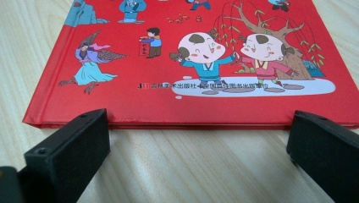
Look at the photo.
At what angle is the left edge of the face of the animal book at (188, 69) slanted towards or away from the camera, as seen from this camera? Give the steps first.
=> Normal (right, down, forward): [-0.01, -0.44, -0.90]
Result: 2° towards the camera
